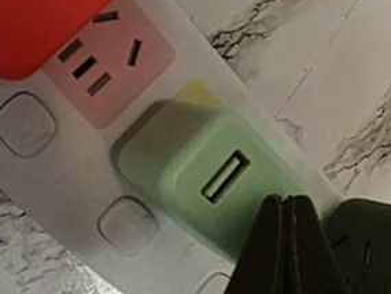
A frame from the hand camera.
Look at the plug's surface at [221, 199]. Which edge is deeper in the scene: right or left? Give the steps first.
Normal (right, down, forward): [0.40, 0.17, -0.90]
Result: The right edge

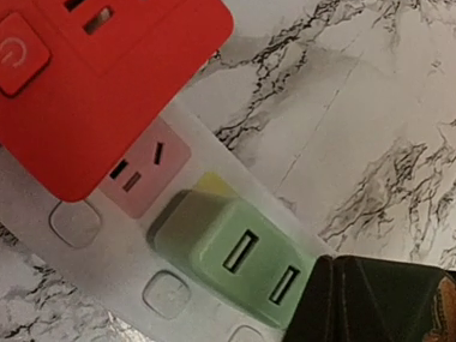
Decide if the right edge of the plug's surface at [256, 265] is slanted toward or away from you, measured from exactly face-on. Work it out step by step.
Normal (right, down, forward): [0.43, 0.00, -0.90]
Result: Away from me

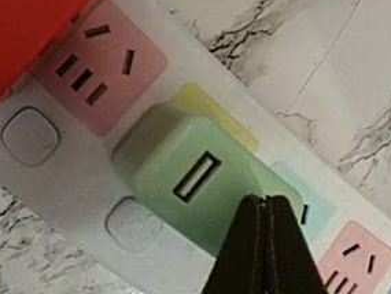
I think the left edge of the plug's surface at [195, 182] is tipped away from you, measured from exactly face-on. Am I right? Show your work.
Normal (right, down, forward): [0.22, 0.12, -0.97]
Result: No

